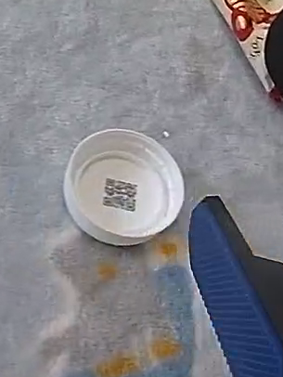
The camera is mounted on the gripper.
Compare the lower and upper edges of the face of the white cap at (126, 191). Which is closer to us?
lower
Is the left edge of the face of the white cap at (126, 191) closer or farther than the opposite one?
closer
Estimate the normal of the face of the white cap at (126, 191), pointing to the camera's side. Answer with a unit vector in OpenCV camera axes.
(0.30, -0.43, -0.85)
